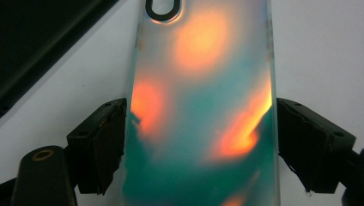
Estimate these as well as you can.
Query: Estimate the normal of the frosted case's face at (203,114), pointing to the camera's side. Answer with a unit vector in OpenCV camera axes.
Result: [-0.02, -0.18, -0.98]
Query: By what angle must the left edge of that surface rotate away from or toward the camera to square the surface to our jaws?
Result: turn it 1° toward the camera
